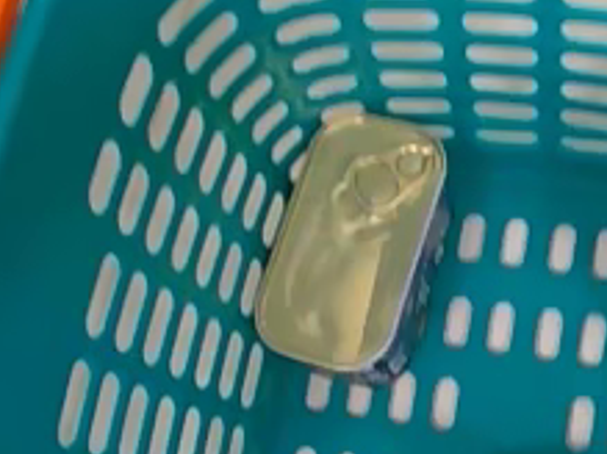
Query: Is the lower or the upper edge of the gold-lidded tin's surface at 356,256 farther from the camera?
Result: Upper.
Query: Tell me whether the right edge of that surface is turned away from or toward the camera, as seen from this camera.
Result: Toward.
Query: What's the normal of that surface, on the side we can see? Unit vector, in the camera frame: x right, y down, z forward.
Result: x=-0.25, y=-0.33, z=-0.91
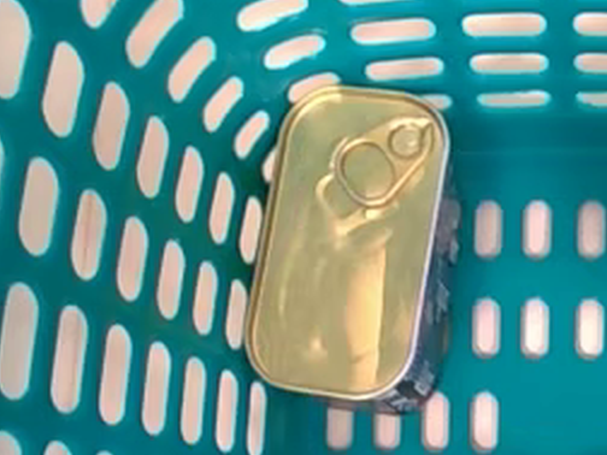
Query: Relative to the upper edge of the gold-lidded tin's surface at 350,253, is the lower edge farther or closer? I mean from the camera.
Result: Closer.
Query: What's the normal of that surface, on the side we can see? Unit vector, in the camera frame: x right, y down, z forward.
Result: x=-0.30, y=-0.34, z=-0.89
